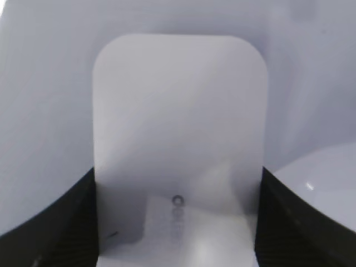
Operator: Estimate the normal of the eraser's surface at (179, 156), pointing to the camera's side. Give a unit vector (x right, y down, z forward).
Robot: [0.00, 0.18, -0.98]
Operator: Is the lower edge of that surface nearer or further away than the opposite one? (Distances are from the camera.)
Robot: further away
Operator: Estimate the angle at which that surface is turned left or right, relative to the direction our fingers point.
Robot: 2° left
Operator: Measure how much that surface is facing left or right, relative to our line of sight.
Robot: 0°
